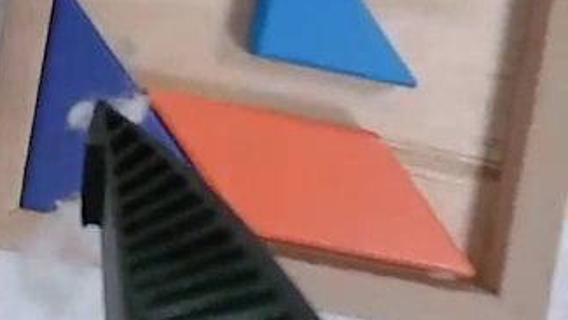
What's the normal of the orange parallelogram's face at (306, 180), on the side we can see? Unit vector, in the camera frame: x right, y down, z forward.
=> (0.25, 0.15, -0.96)
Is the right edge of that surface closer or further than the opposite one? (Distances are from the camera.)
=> Further
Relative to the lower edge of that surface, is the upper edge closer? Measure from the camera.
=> Yes
